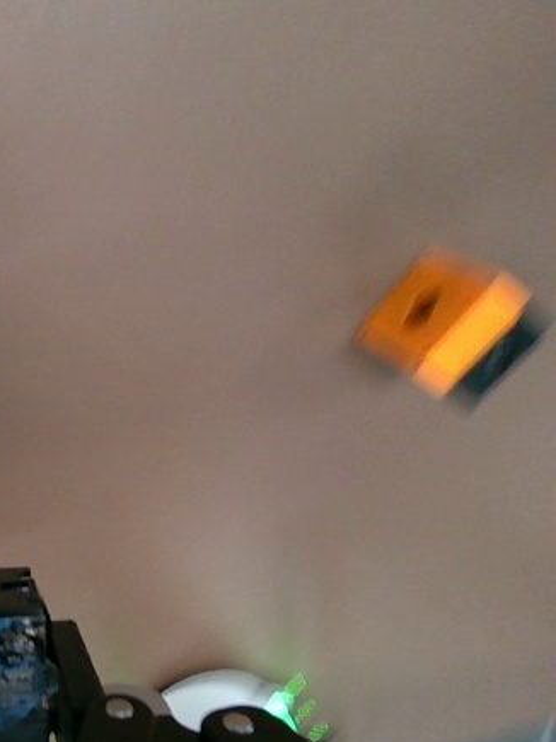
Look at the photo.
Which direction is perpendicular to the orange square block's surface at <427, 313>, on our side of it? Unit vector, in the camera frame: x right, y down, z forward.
[-0.65, -0.46, -0.60]
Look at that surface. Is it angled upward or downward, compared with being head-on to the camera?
Up
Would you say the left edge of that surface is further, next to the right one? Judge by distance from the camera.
Yes
